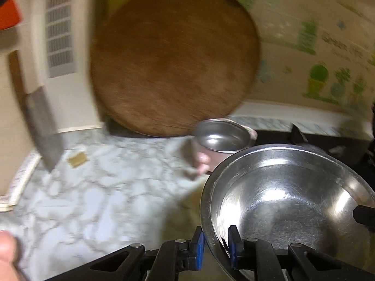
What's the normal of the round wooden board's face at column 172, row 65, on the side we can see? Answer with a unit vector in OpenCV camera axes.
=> [0.17, 0.60, -0.78]
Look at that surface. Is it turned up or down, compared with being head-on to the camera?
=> down
